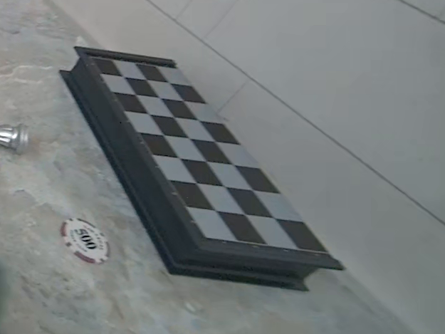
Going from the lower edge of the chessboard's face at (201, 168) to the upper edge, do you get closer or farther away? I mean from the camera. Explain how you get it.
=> Normal (right, down, forward): [0.56, -0.65, -0.52]
Result: Farther away
